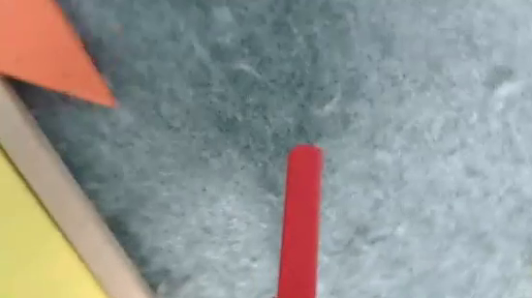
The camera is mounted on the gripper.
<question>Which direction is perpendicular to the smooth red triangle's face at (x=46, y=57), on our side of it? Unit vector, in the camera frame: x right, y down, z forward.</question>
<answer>x=0.07, y=0.01, z=-1.00</answer>
